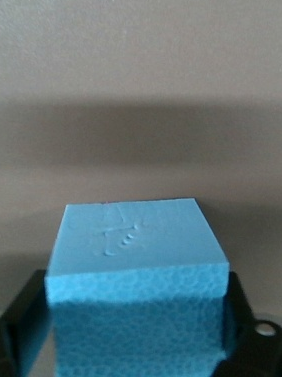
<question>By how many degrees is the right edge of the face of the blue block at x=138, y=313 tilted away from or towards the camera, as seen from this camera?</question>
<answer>Away from the camera by 8°</answer>
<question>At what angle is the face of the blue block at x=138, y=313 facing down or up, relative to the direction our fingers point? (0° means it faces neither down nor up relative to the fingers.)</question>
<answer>Down by 9°</answer>
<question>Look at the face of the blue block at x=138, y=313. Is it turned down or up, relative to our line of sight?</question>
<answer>Down</answer>
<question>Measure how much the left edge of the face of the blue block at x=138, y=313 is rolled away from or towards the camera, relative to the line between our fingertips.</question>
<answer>Towards the camera by 9°</answer>
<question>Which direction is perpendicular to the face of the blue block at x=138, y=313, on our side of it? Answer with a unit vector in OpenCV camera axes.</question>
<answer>[0.11, 0.35, -0.93]</answer>
